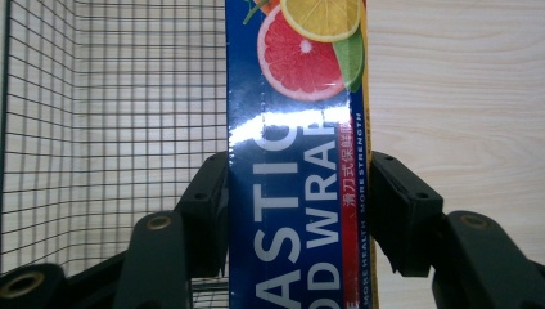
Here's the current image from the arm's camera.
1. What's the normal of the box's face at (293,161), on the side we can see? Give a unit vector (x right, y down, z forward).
[-0.03, -0.10, -0.99]
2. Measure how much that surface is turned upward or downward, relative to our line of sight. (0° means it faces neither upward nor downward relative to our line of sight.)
up by 4 deg
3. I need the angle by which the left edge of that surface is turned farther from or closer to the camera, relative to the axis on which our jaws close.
farther by 2 deg
